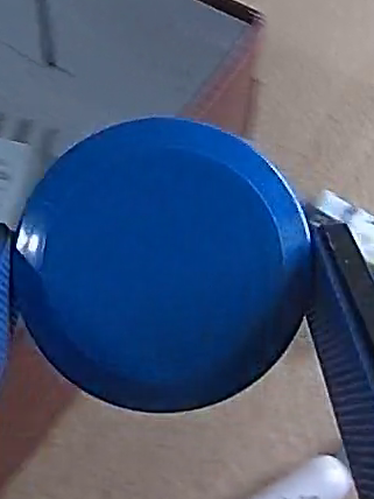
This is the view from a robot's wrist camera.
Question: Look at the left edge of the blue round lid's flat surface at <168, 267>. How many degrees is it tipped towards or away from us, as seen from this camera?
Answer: 0°

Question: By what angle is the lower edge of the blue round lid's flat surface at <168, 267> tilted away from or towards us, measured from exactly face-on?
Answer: Away from us by 1°

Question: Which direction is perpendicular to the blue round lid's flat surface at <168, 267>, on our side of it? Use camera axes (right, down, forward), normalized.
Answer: (0.02, 0.00, -1.00)

